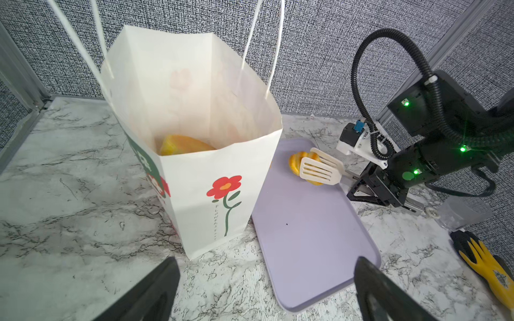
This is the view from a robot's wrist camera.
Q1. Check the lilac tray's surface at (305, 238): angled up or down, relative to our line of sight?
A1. up

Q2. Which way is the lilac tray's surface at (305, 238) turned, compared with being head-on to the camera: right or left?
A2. right

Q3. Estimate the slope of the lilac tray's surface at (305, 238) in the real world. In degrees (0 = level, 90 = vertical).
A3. 1°

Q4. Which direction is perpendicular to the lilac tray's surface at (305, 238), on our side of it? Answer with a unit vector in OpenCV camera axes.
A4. (0.23, -0.61, -0.76)

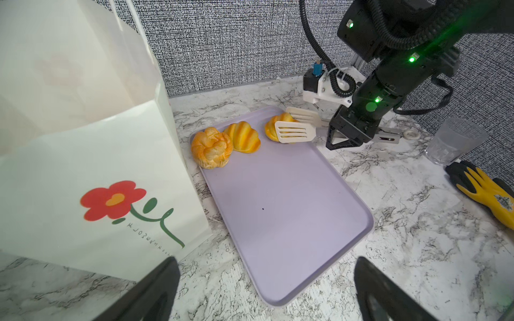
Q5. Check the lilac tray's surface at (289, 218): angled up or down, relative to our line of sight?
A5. up

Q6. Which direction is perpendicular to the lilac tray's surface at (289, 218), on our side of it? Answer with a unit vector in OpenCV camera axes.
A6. (0.10, -0.57, -0.82)

